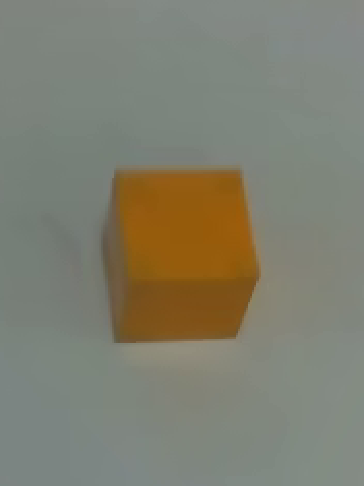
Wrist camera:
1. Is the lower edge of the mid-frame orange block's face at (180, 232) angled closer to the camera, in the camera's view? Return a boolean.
True
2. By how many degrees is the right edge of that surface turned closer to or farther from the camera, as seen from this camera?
Farther by 7 deg
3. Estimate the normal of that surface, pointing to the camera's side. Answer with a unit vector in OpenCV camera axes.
[0.10, -0.61, -0.79]
